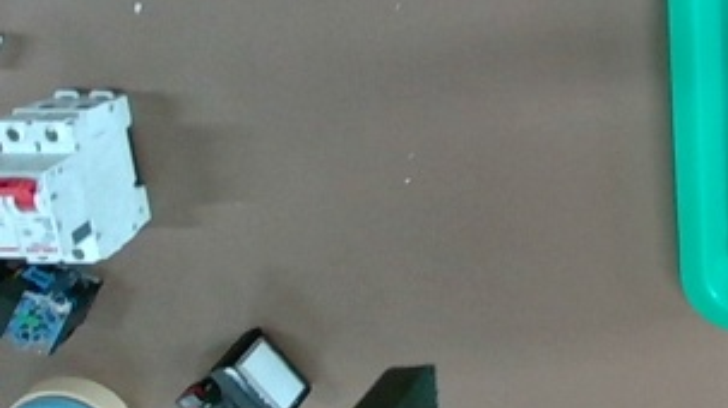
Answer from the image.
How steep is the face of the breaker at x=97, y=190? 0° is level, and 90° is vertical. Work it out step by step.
Normal (right, down, forward): [0.93, 0.05, -0.36]
Up: [-0.34, 0.45, -0.82]
Result: 90°

